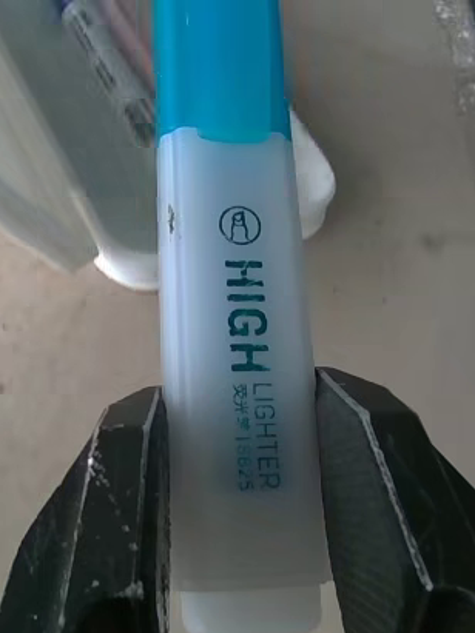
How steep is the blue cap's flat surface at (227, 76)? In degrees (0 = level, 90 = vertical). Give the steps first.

Normal (right, down, forward): x=0.14, y=-0.29, z=-0.95
Up: x=0.28, y=-0.51, z=-0.81
Result: 17°

